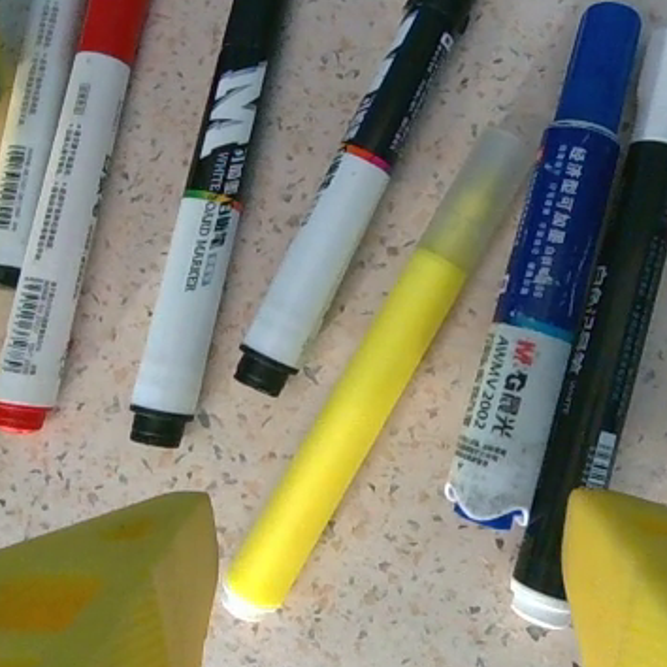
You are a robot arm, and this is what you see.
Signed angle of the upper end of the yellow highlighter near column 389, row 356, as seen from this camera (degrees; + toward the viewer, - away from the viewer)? 2
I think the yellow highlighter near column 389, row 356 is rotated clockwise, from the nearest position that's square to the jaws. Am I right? yes
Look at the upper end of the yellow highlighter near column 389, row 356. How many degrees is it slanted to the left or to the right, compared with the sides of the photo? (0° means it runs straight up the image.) right by 30°
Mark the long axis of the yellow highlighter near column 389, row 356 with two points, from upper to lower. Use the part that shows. column 526, row 114 and column 240, row 618
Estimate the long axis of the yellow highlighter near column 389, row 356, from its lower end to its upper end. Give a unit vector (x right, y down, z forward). x=0.50, y=-0.87, z=-0.05
